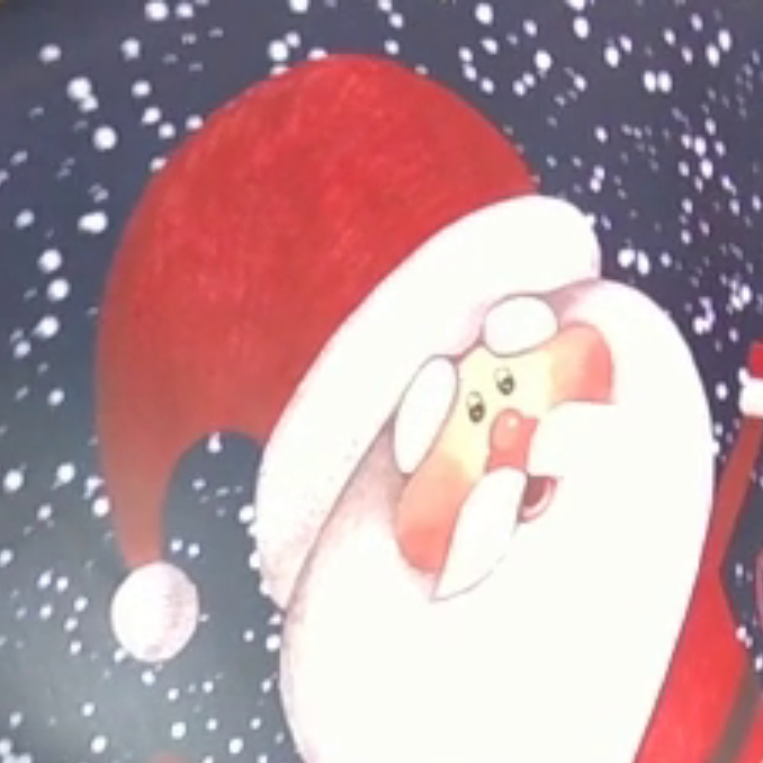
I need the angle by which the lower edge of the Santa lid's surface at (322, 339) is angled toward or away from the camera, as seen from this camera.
3° toward the camera
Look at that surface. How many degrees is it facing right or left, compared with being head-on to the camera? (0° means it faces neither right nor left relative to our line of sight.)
39° right
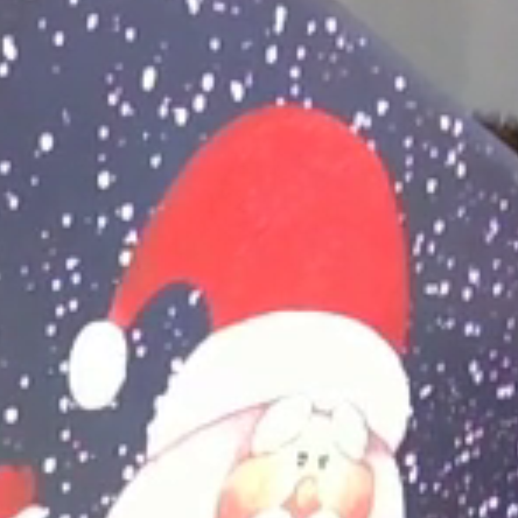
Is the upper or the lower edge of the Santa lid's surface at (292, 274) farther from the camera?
the lower edge
